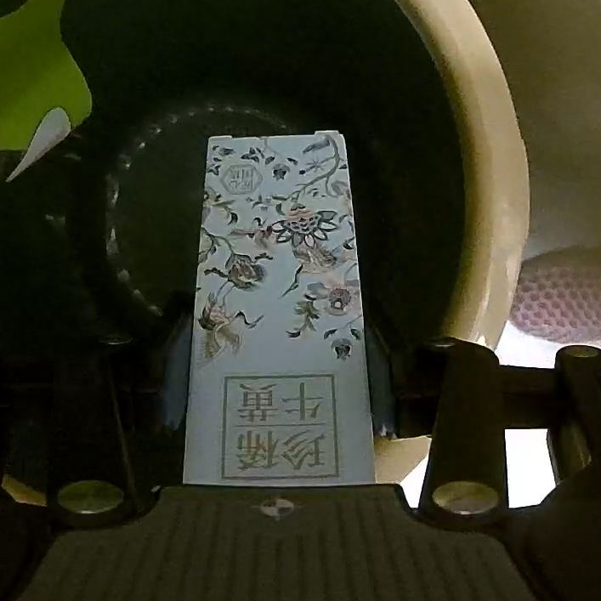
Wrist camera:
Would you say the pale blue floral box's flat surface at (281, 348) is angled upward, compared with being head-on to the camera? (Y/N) Y
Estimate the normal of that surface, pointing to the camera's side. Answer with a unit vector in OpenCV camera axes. [0.01, -0.53, -0.85]
